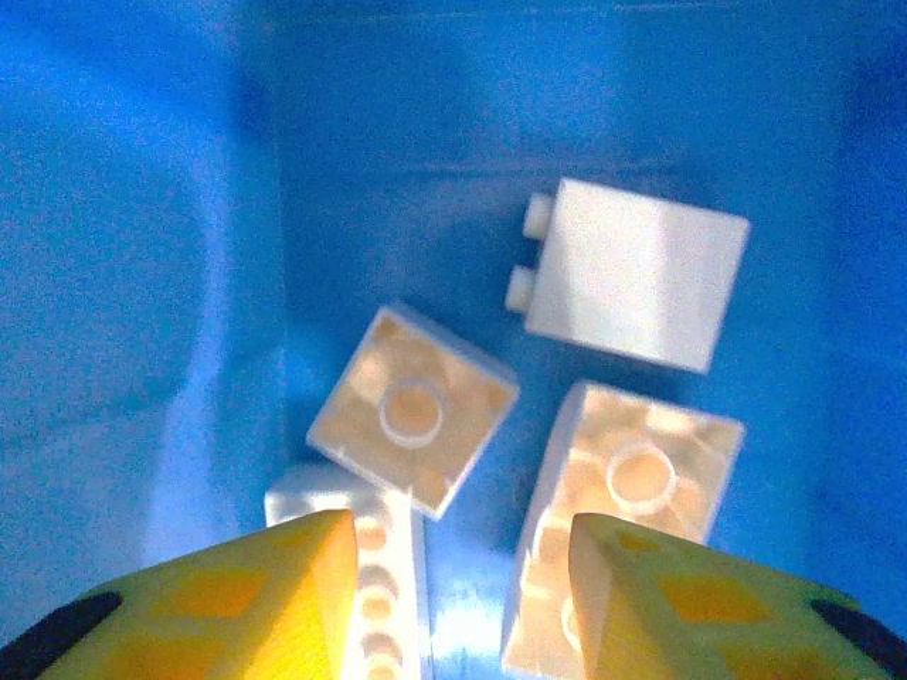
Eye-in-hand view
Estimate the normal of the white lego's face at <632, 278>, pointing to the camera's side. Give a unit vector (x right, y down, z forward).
[-0.05, 0.12, -0.99]

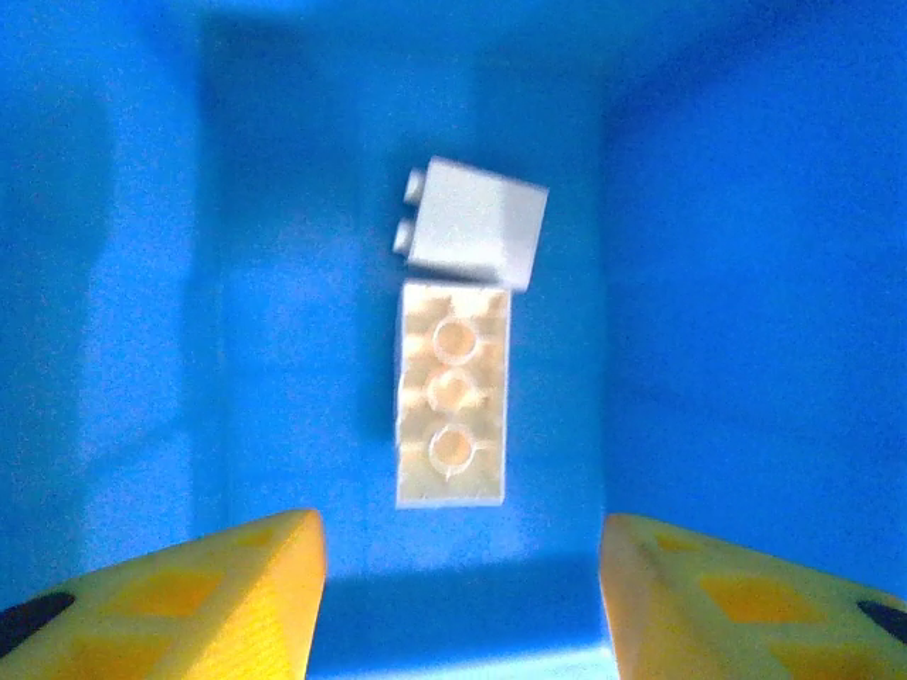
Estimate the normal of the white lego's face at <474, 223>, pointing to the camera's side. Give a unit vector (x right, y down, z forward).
[0.22, 0.02, -0.97]

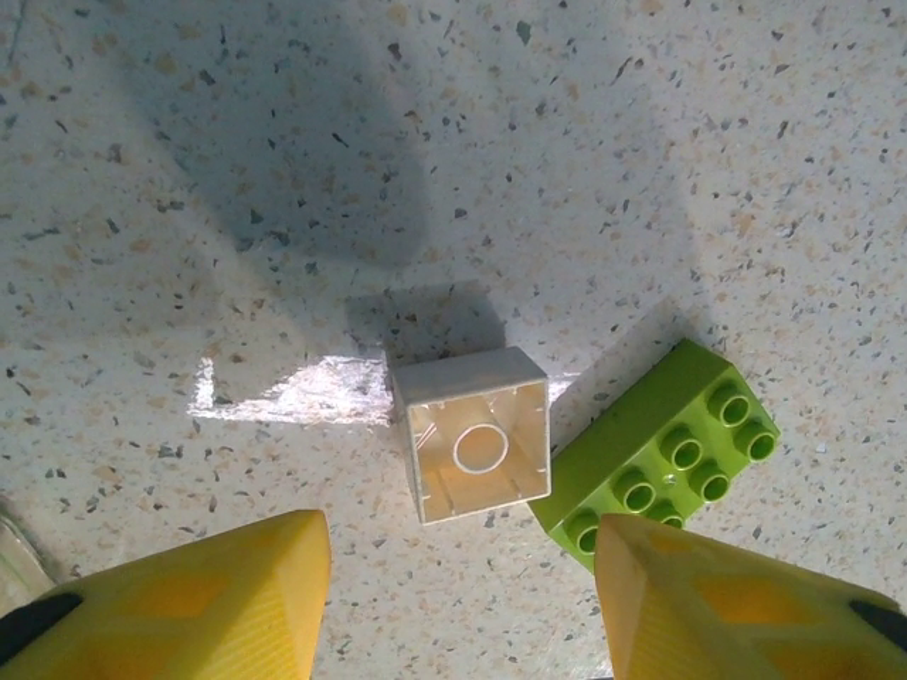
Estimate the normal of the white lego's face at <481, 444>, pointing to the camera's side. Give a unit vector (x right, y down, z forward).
[0.17, 0.40, -0.90]

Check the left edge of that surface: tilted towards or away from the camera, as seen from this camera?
Towards the camera.

